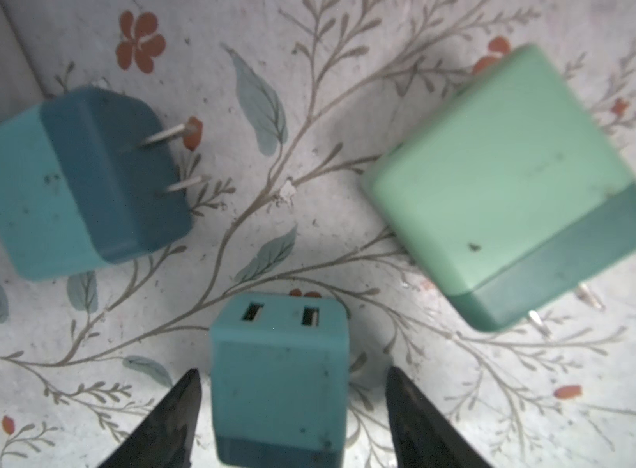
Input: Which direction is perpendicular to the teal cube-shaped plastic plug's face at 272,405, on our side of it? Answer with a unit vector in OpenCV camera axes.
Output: x=-0.04, y=0.16, z=-0.99
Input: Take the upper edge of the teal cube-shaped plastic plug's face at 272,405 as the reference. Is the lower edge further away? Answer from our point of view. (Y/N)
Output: Y
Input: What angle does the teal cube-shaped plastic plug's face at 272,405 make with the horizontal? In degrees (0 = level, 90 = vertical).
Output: 5 degrees.
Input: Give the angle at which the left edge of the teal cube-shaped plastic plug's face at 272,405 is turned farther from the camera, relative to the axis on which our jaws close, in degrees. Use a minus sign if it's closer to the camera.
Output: 8
